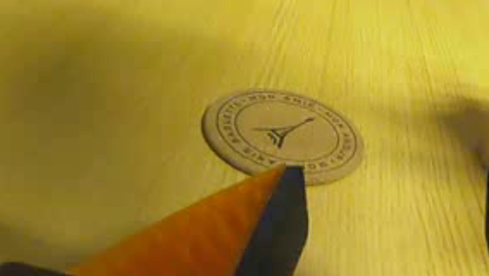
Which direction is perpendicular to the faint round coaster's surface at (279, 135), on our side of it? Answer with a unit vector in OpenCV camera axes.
x=0.17, y=-0.75, z=-0.64
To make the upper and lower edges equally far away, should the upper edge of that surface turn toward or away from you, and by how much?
Turn it 51° toward me.
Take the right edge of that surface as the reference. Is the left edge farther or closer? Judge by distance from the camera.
Closer.
